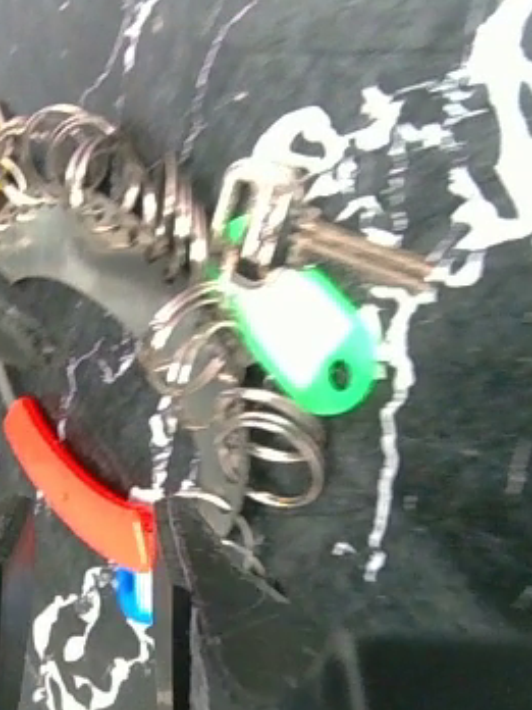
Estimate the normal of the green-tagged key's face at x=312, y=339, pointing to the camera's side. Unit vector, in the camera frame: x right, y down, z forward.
x=-0.63, y=0.02, z=-0.77
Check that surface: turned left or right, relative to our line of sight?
Left.
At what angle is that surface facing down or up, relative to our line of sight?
0 deg.
